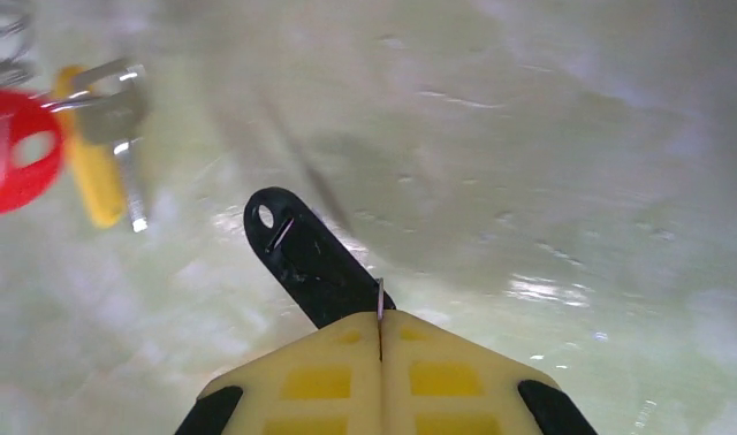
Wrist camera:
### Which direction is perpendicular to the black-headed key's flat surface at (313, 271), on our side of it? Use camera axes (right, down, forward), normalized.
(-0.23, 0.09, -0.97)

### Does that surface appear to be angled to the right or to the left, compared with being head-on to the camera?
to the left

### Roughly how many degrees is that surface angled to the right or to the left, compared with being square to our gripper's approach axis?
13 deg to the left

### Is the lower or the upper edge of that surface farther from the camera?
the lower edge

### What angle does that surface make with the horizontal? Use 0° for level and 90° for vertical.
13 deg

